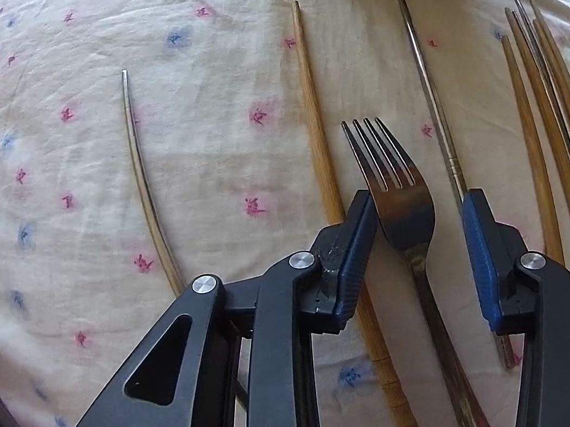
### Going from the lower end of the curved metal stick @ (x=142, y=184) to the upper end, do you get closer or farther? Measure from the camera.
Farther.

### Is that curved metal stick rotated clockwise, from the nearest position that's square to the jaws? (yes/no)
No.

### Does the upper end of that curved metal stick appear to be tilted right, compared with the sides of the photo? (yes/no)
No.

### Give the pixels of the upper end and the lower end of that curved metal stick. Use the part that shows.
(x=125, y=69) and (x=180, y=294)

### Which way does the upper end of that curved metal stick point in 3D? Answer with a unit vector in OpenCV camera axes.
(-0.41, -0.89, 0.18)

